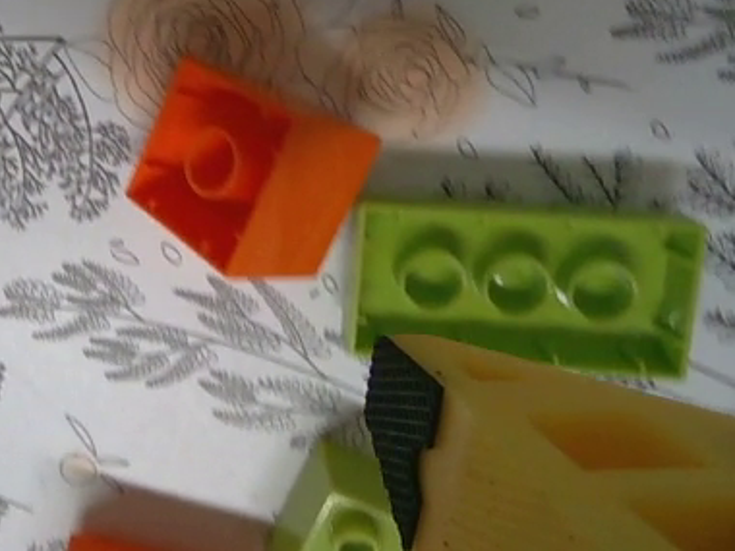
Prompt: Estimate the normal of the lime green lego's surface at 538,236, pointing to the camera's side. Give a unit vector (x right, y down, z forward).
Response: (0.15, 0.38, -0.91)

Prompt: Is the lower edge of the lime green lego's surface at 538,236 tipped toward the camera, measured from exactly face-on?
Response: no

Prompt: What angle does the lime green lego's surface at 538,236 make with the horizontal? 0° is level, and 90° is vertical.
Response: 2°

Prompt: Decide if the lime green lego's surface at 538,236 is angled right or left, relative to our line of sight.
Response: right

